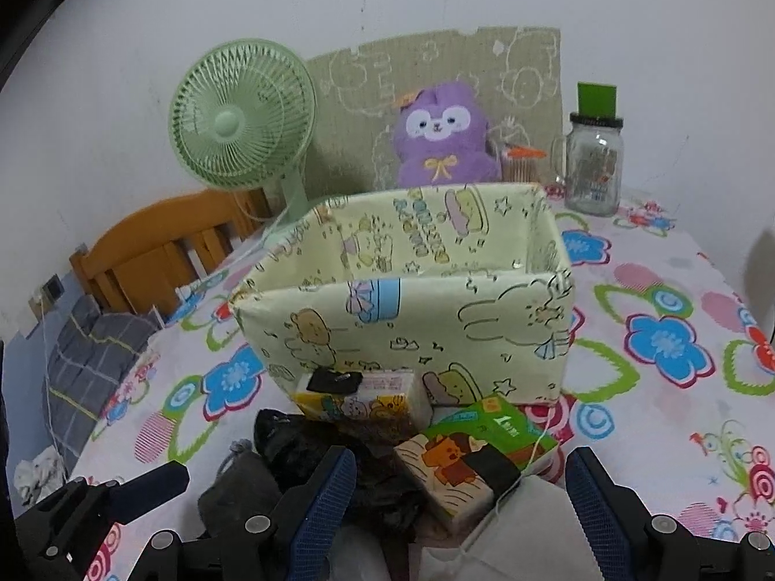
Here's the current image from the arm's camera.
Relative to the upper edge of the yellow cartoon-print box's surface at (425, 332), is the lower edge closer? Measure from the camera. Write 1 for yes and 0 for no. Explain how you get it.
Normal (right, down, forward): (-0.18, 0.57, -0.80)
Result: 0
